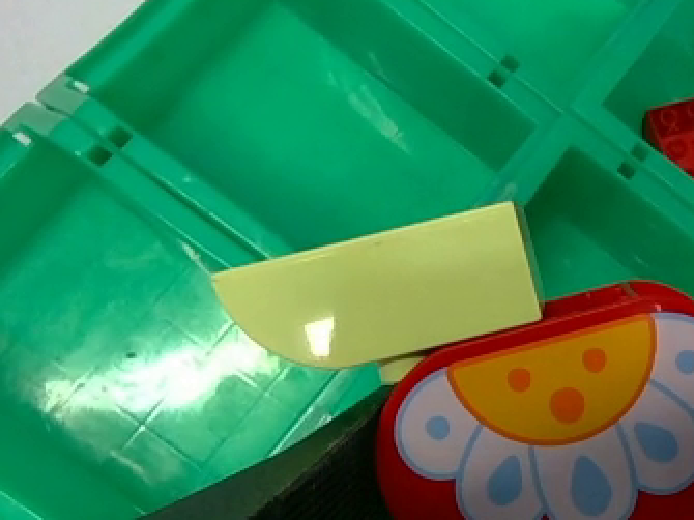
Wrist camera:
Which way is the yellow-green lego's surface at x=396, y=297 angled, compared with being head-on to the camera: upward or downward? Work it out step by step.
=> Normal (right, down, forward): x=-0.23, y=0.11, z=-0.97
Result: Downward
